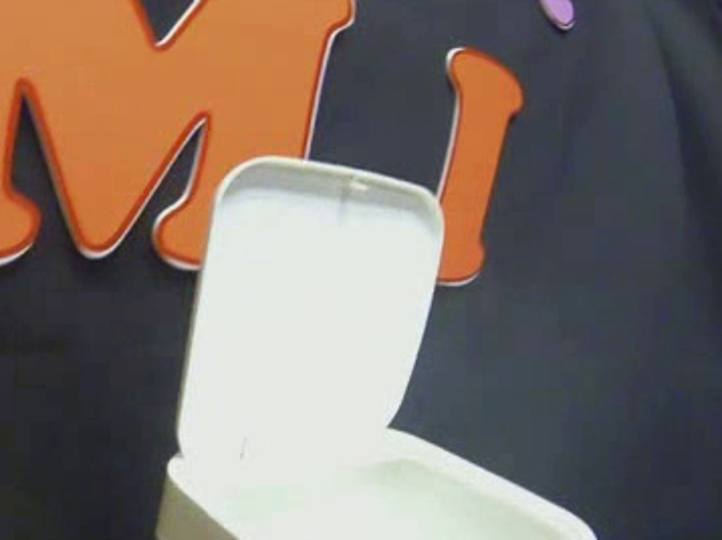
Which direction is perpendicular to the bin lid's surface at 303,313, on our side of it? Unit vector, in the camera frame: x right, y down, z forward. [0.74, 0.21, -0.63]
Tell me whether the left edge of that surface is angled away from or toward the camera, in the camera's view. Toward
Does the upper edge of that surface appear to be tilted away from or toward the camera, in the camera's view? Toward
